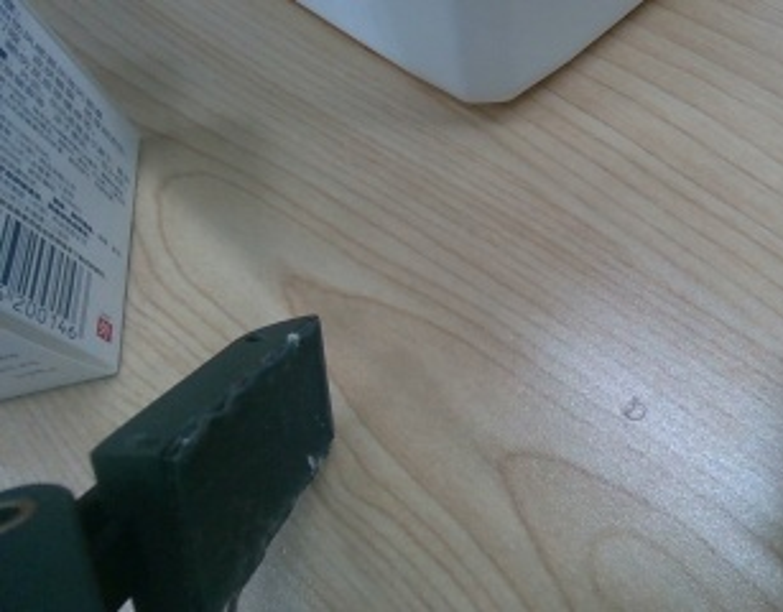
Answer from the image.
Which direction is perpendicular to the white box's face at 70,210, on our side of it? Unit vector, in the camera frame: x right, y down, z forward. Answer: x=0.98, y=-0.19, z=-0.11
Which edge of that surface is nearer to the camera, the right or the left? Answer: The left edge
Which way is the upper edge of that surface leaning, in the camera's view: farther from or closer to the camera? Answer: Farther from the camera
